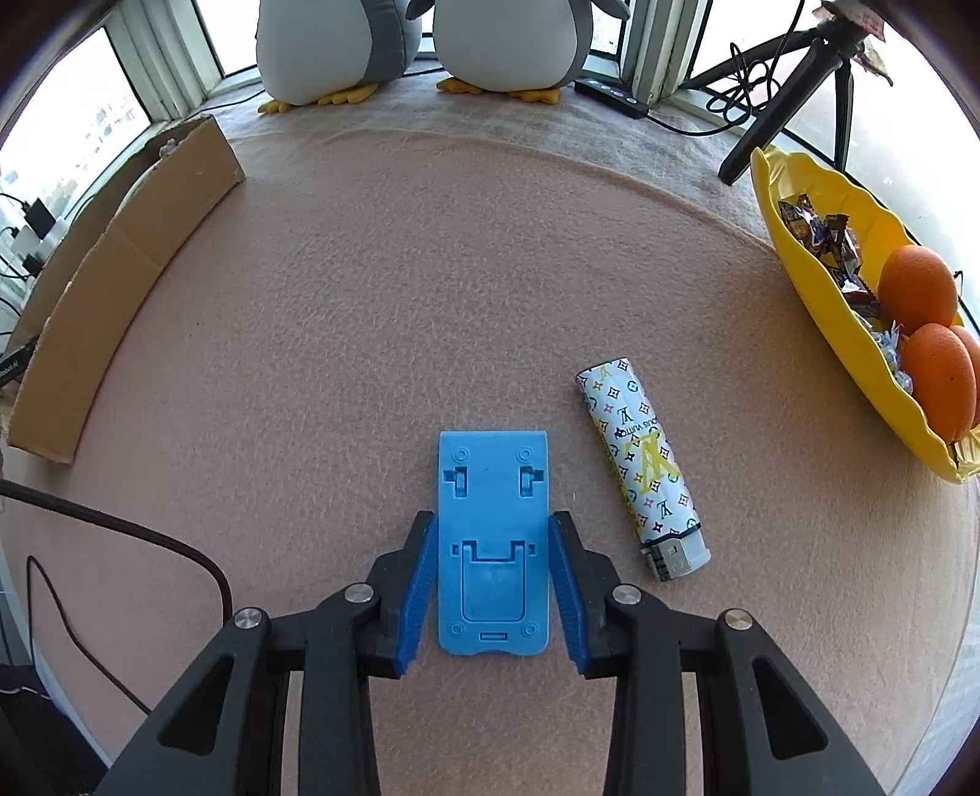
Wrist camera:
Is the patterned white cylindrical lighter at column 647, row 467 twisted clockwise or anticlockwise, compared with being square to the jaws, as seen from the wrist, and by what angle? anticlockwise by 23 degrees
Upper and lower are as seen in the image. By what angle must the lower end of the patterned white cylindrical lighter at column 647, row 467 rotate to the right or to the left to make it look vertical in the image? turn it to the left by 22 degrees
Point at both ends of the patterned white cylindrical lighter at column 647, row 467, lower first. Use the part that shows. column 687, row 574 and column 599, row 362
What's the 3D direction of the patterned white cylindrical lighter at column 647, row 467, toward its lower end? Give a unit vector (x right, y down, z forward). x=0.33, y=0.88, z=-0.35
